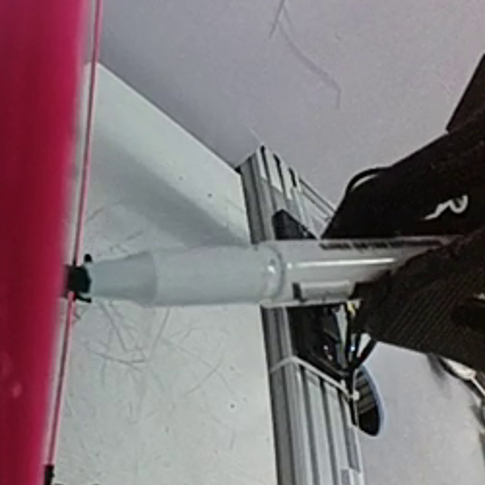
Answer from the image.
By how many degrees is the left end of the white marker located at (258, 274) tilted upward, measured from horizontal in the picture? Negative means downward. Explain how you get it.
Ends: left (70, 287); right (446, 254)
Result: -5
